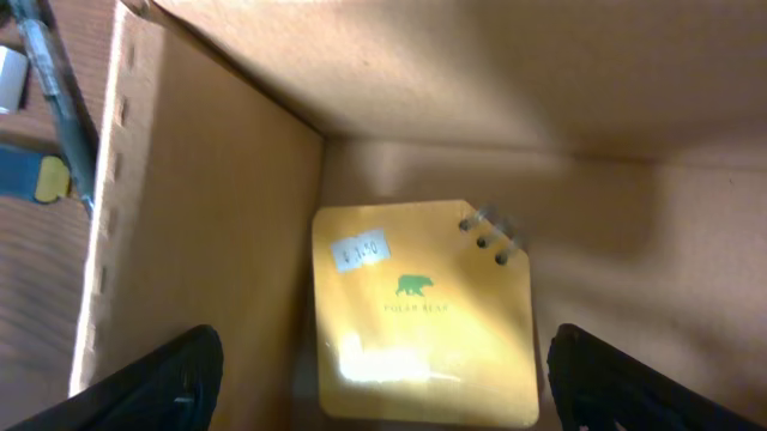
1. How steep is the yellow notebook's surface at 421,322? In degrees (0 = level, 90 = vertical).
0°
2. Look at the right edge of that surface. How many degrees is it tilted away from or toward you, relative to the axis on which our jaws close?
toward me by 10°
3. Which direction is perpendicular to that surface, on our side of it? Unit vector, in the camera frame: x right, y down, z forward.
x=-0.17, y=-0.05, z=-0.98
